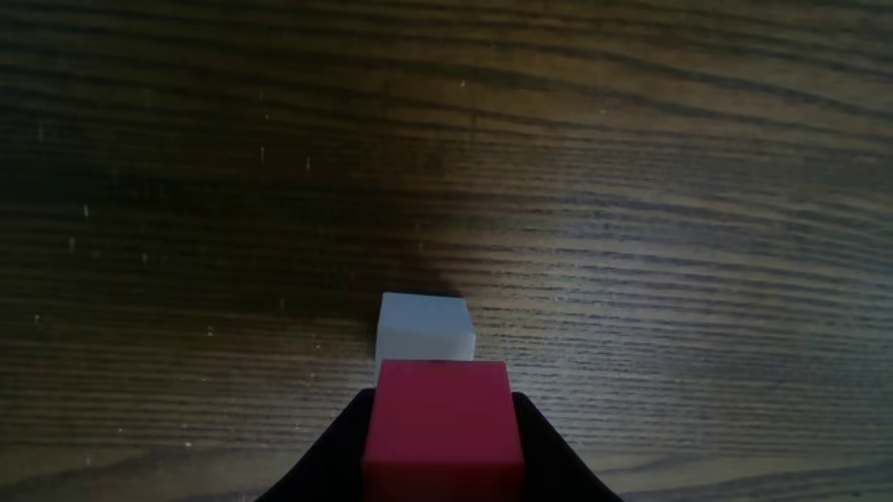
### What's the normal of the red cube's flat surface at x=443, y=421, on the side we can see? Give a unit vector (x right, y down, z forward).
(0.07, -0.91, -0.41)

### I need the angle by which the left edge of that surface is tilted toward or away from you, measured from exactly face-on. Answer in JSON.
{"direction": "toward", "degrees": 5}

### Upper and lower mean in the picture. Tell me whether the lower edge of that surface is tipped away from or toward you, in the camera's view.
Toward

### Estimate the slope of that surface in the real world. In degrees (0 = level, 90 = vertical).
79°

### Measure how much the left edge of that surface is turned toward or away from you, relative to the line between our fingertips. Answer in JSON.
{"direction": "toward", "degrees": 4}

